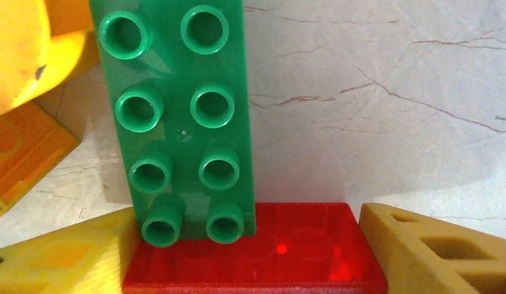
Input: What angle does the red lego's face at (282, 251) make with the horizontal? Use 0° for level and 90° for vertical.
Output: 87 degrees
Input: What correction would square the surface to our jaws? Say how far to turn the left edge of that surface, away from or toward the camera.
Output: turn it away from the camera by 3 degrees
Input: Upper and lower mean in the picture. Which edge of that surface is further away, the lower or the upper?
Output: upper
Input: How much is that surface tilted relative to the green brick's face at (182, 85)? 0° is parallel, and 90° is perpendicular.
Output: 87 degrees
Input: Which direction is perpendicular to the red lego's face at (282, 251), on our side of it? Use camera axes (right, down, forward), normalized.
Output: (0.04, -0.91, -0.42)
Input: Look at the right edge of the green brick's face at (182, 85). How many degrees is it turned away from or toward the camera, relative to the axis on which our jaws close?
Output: away by 4 degrees
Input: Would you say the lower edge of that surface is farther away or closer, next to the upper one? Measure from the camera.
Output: farther away
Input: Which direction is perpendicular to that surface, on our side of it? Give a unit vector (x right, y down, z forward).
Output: (0.07, 0.47, -0.88)
